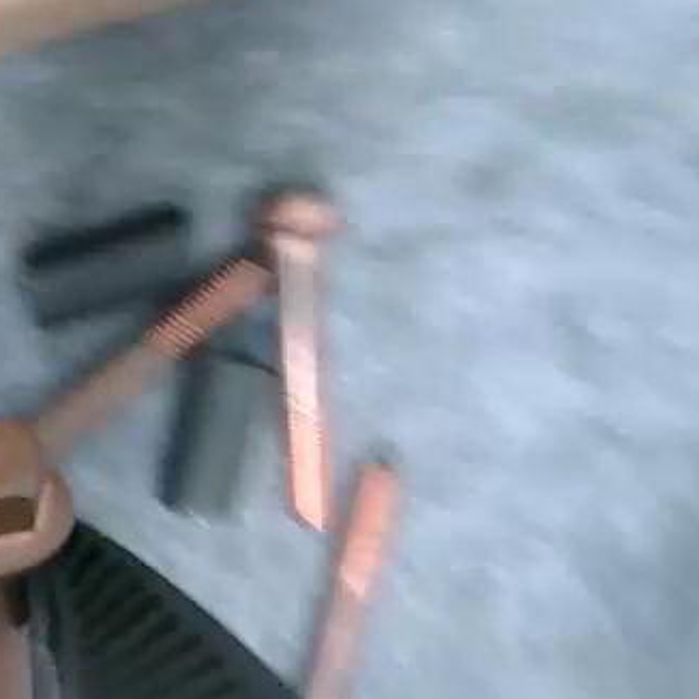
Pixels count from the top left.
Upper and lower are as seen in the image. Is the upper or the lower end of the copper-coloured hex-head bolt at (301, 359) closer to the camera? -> the upper end
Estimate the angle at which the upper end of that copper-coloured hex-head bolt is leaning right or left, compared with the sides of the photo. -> left by 3°
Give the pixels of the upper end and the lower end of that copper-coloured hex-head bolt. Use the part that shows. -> (291, 190) and (311, 530)
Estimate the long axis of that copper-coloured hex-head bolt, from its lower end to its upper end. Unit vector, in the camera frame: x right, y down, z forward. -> [-0.04, -0.94, -0.33]
